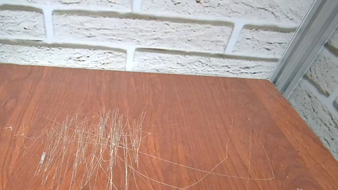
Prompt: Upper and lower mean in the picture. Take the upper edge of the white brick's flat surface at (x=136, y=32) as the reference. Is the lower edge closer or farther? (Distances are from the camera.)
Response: farther

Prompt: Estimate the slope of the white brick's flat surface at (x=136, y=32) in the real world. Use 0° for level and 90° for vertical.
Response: 87°

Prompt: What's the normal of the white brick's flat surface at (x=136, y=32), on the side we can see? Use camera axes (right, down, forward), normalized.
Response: [0.16, 0.45, -0.88]

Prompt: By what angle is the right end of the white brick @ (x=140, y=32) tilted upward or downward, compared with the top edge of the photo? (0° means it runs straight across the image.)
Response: downward by 5°

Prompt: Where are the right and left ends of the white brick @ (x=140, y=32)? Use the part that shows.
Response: (x=228, y=40) and (x=53, y=25)

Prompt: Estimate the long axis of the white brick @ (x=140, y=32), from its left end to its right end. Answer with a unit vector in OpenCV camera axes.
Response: [0.97, 0.11, 0.22]

